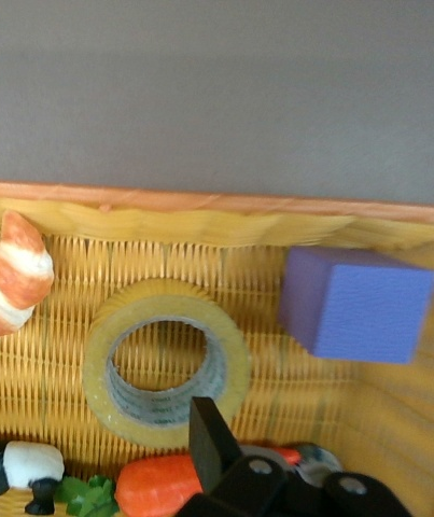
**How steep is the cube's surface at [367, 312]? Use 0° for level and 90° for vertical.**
1°

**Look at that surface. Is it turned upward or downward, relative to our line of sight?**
Down

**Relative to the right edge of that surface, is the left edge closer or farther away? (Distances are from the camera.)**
Closer

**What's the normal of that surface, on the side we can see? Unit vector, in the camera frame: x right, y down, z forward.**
x=0.23, y=0.18, z=-0.96

